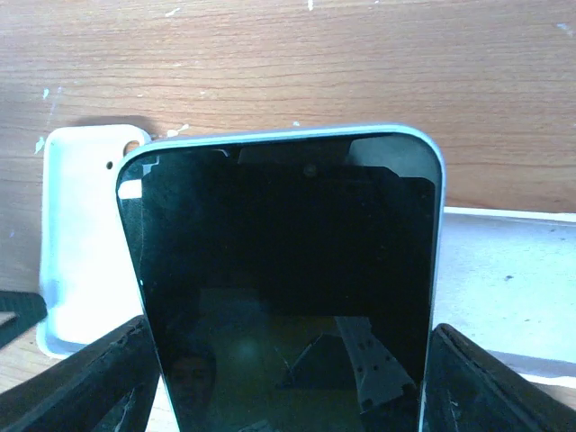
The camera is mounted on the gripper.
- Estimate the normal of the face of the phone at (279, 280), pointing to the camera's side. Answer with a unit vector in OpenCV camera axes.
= (-0.07, 0.29, -0.96)
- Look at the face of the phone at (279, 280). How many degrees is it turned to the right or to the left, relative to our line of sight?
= 6° left
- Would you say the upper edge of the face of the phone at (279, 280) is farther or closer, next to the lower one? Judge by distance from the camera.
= closer
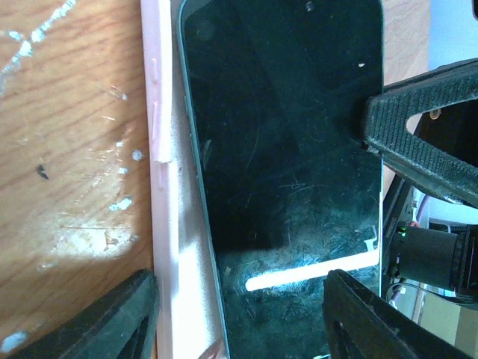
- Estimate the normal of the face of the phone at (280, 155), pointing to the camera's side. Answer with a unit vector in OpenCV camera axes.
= (0.13, 0.26, -0.96)
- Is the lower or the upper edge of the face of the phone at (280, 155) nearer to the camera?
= upper
